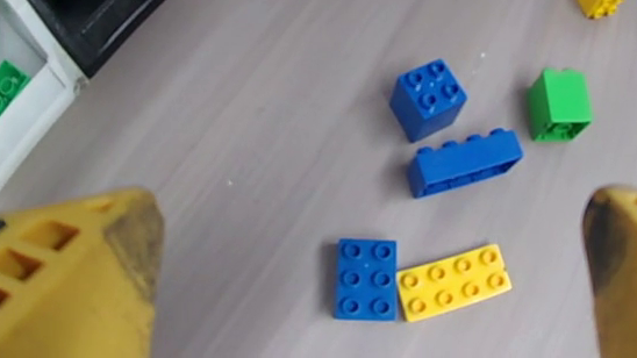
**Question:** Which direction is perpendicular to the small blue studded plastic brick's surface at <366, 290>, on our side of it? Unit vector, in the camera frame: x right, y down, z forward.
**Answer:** (-0.01, -0.27, -0.96)

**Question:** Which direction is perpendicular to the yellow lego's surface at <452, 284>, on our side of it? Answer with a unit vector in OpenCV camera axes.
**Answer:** (0.00, -0.29, -0.96)

